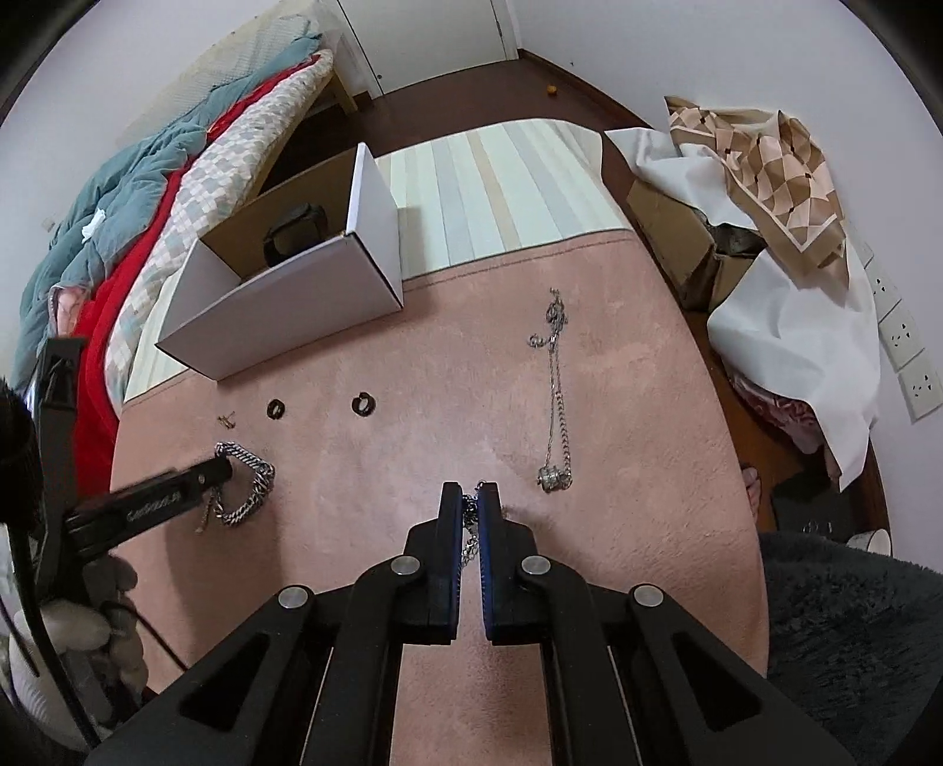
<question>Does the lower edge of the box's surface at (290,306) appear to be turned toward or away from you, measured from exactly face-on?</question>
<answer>Away.</answer>
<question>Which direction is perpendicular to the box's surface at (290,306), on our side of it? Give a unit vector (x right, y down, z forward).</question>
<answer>[0.18, 0.88, -0.45]</answer>
